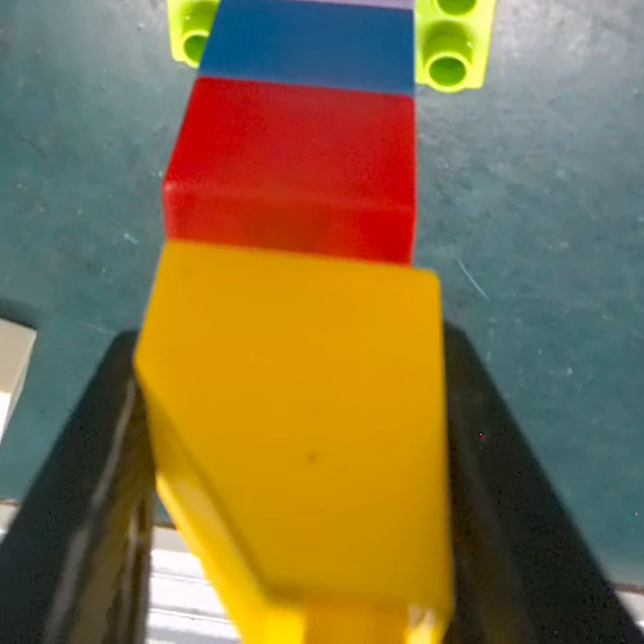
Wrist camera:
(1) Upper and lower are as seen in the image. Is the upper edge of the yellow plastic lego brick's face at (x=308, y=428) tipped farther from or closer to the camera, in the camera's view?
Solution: farther from the camera
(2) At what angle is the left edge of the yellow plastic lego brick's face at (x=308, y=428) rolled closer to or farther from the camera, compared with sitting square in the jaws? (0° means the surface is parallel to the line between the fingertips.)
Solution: 3 degrees farther from the camera
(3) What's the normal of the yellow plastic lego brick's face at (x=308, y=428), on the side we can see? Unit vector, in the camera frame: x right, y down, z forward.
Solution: (0.00, -0.39, -0.92)
